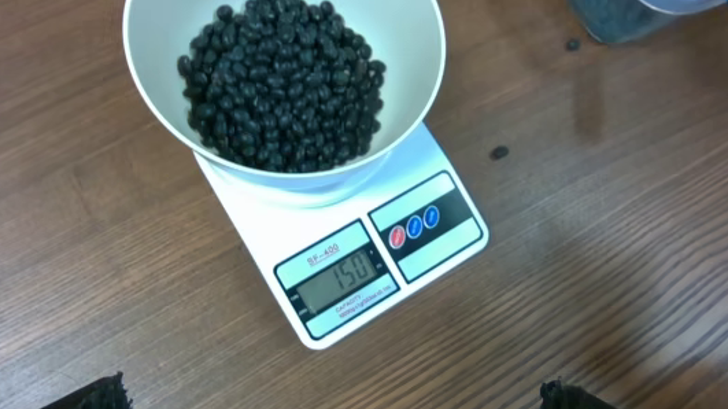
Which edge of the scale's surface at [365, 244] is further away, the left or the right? the right edge
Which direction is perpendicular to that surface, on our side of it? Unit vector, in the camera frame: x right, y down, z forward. [0.22, -0.20, -0.95]
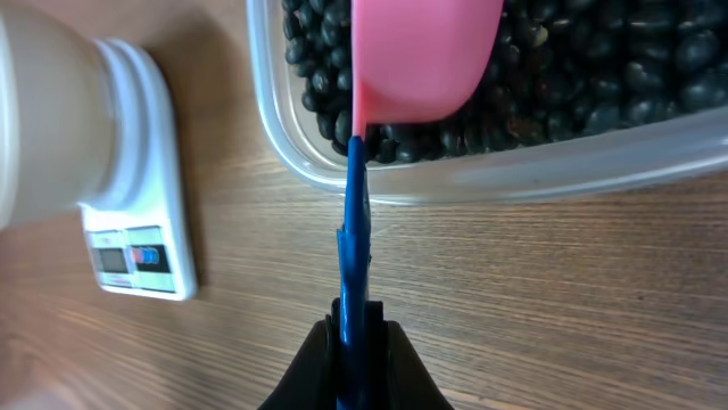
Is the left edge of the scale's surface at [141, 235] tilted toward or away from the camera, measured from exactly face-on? away from the camera
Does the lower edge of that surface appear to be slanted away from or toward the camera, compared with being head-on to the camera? away from the camera
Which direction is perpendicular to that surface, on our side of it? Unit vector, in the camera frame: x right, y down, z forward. [-0.53, 0.18, -0.83]
